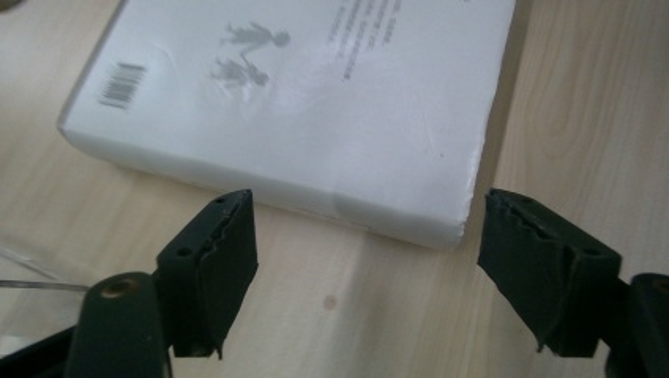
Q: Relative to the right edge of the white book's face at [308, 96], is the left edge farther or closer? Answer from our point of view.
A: farther
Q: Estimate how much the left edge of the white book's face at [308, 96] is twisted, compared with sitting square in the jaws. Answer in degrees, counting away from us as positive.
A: 9
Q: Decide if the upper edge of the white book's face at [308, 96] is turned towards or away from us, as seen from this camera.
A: away
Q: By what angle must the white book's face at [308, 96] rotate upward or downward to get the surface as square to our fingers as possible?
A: turn it 32° down
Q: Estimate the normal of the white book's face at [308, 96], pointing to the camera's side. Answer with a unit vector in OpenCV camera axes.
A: [-0.16, -0.24, -0.96]
